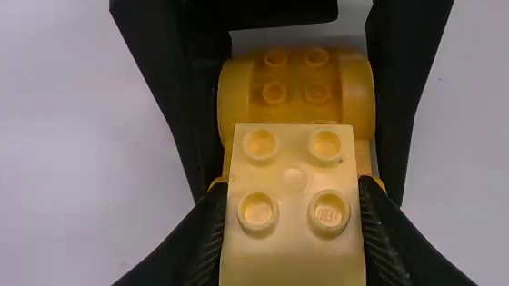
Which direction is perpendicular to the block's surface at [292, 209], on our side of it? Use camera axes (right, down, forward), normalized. (-0.12, -0.37, -0.92)
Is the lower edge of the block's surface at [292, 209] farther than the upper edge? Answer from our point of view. no
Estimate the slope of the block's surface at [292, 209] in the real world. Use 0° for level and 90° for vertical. 1°
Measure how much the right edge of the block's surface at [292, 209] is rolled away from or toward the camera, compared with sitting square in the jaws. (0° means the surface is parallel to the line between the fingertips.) 1° toward
